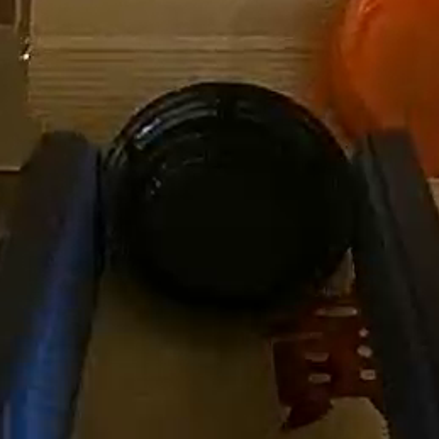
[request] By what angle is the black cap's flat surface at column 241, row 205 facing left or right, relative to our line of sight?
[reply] right by 1 degree
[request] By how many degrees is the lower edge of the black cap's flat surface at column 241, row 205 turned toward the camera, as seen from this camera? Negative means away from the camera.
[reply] -3
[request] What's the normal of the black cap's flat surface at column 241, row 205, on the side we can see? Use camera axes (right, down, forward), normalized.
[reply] x=0.00, y=0.06, z=-1.00
